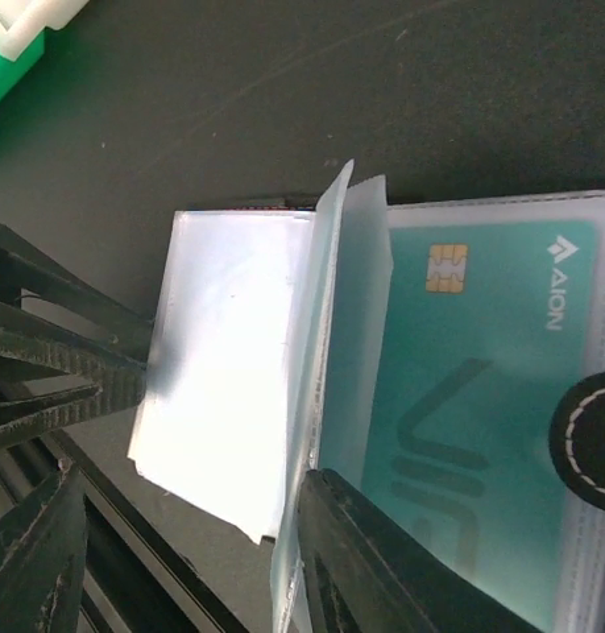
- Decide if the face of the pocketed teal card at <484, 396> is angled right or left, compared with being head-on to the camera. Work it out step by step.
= Normal (right, down, forward): x=-0.55, y=-0.05, z=-0.83
Result: Left.
